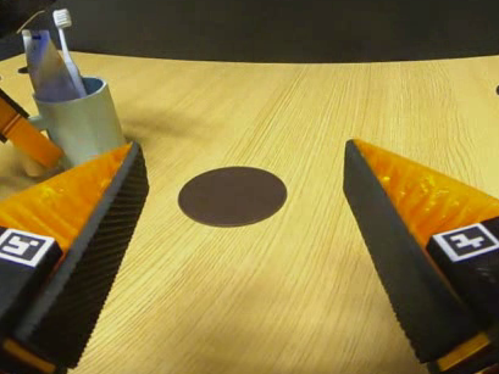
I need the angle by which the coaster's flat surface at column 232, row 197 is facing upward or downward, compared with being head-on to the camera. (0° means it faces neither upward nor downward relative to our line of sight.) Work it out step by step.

Normal (right, down, forward): (-0.11, -0.74, -0.67)
Result: 46° upward

